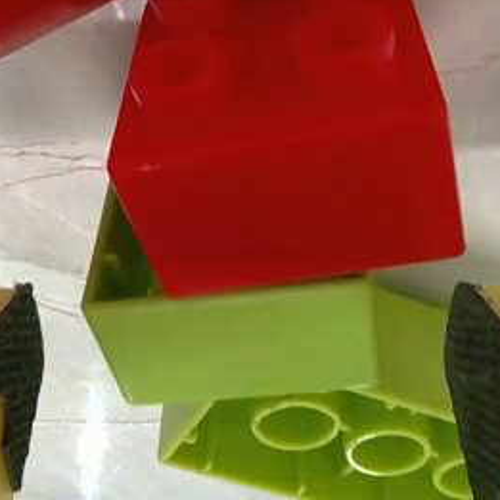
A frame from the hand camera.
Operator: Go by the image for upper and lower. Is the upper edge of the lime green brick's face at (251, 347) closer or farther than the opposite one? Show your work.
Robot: Normal (right, down, forward): x=0.00, y=0.74, z=-0.67
Result: closer
